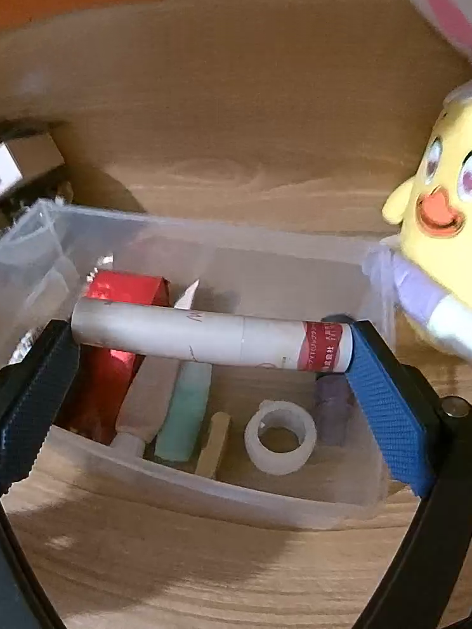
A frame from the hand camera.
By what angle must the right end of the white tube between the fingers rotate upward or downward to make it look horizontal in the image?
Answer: turn it 7 degrees upward
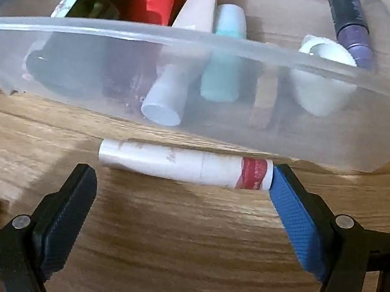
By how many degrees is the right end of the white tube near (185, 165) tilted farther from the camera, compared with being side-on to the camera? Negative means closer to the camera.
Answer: -12
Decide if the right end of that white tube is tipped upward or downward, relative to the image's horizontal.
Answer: downward
